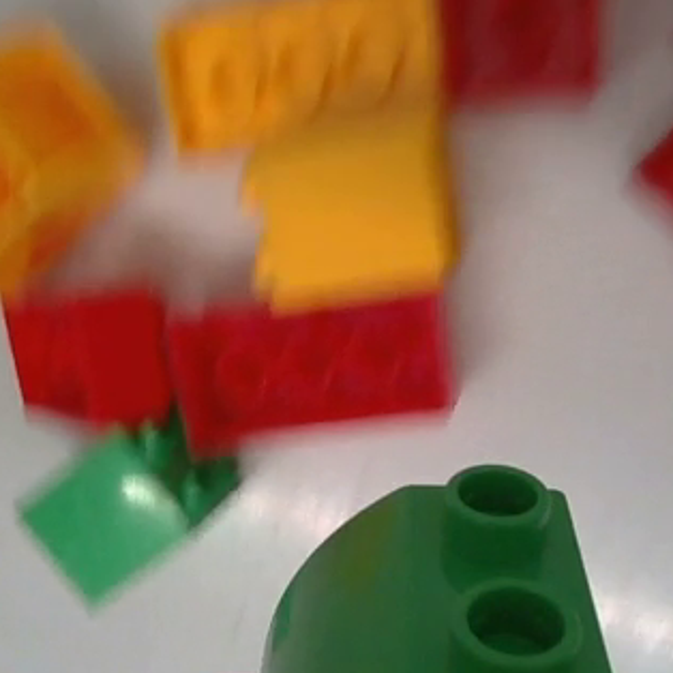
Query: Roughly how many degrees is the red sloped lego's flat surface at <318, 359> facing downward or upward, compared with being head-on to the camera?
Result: Downward by 14°.
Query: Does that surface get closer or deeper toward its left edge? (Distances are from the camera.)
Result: Deeper.
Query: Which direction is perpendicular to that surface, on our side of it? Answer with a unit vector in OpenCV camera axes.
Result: (-0.28, 0.20, -0.94)
